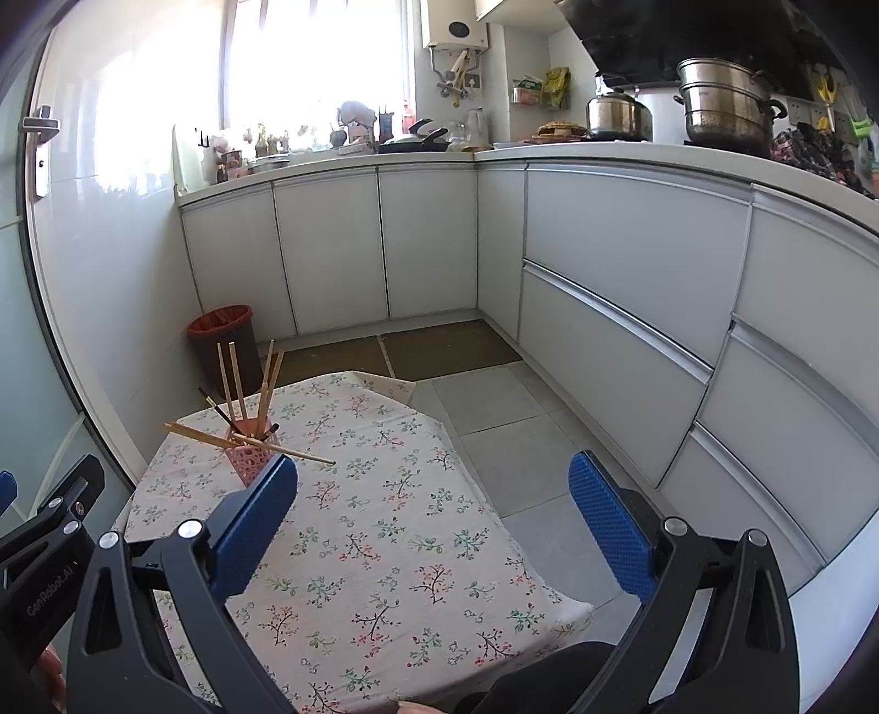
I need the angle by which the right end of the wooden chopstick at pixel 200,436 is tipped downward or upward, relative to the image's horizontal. Down by 18°.
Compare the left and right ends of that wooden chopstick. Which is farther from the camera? Right.
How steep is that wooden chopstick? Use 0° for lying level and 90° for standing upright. 53°.
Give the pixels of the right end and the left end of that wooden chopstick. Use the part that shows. 237,447 and 164,423
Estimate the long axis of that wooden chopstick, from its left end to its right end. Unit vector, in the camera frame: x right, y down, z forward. x=0.23, y=0.40, z=0.89
